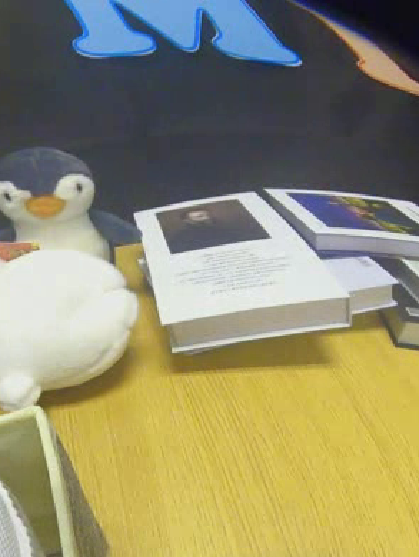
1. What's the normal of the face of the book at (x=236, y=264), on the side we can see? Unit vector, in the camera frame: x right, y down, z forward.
[-0.19, -0.82, -0.54]
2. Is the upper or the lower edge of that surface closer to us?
lower
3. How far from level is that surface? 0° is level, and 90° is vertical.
8 deg
